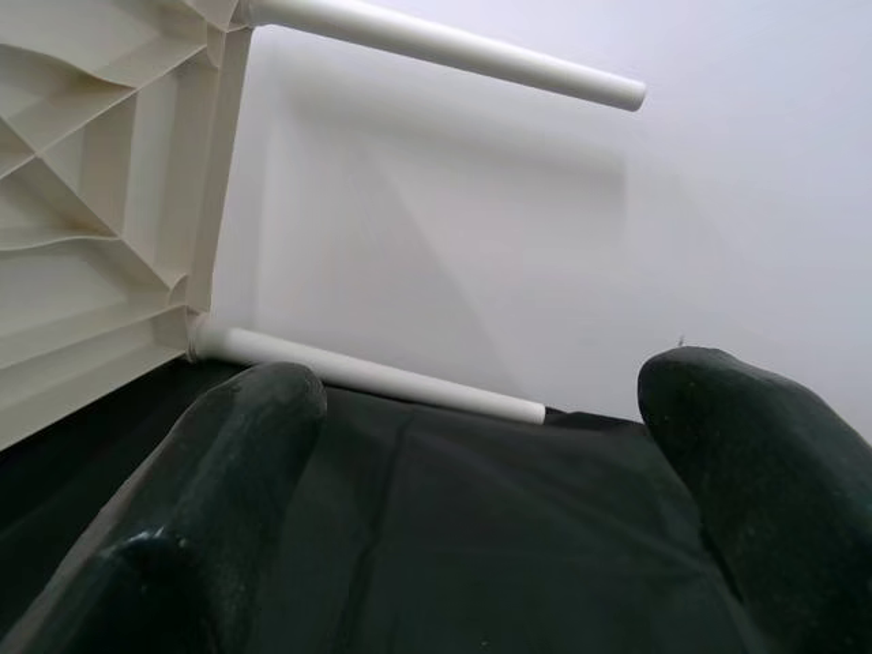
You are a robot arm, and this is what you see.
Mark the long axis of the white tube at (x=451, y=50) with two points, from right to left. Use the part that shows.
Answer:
(x=644, y=95) and (x=247, y=4)
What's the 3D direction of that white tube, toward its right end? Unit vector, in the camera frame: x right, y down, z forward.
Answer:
[0.98, 0.15, 0.14]
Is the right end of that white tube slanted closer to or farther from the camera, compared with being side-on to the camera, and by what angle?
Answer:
5 degrees farther
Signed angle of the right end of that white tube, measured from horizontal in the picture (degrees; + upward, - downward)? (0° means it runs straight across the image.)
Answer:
-13
